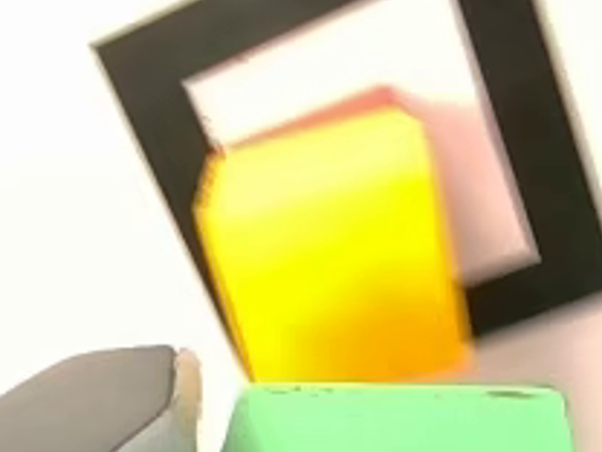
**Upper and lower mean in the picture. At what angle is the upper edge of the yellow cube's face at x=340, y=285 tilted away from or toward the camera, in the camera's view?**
21° toward.

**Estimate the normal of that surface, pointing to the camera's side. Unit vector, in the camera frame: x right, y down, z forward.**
[-0.01, 0.30, -0.95]

